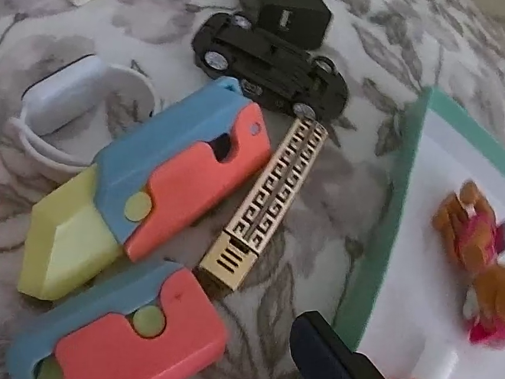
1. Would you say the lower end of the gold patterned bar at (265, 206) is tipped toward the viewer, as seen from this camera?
yep
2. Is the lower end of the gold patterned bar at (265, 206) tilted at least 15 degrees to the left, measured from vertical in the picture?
yep
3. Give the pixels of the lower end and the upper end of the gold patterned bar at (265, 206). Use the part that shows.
(210, 289) and (315, 120)
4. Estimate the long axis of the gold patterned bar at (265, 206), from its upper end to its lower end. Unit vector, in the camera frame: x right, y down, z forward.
(-0.49, 0.73, -0.48)
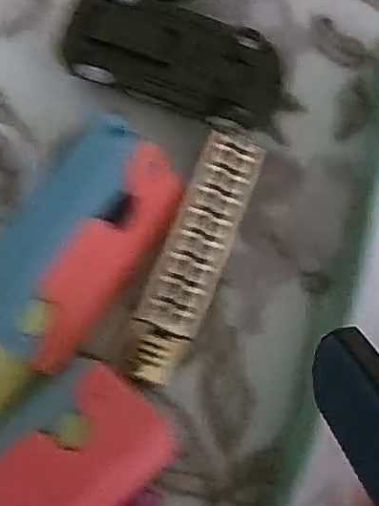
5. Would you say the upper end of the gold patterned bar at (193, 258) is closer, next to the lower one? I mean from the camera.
nope
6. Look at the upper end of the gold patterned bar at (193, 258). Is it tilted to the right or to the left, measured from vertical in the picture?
to the right
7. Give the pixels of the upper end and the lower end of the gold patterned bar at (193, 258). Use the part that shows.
(242, 133) and (139, 382)
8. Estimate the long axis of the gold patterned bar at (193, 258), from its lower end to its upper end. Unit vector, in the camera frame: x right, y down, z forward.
(0.37, -0.91, 0.18)
